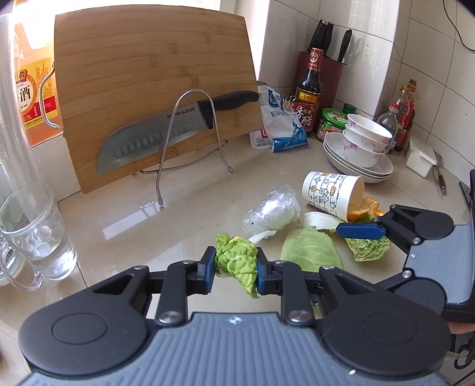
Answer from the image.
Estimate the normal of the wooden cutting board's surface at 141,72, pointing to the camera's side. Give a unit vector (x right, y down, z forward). x=0.70, y=0.16, z=-0.69
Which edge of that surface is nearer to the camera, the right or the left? The left edge.
